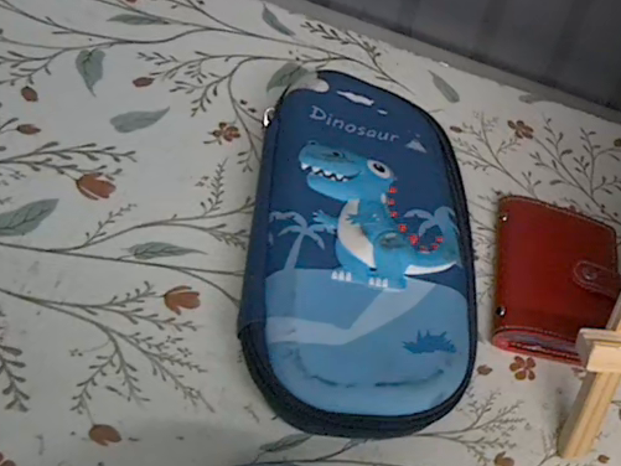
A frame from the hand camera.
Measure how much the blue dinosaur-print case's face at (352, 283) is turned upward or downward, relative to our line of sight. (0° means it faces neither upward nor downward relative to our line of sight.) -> Up by 34°
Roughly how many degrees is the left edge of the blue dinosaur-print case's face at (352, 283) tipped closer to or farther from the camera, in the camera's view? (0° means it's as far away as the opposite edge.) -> Closer by 8°
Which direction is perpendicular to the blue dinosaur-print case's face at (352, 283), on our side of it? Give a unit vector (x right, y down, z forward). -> [0.09, -0.60, -0.79]
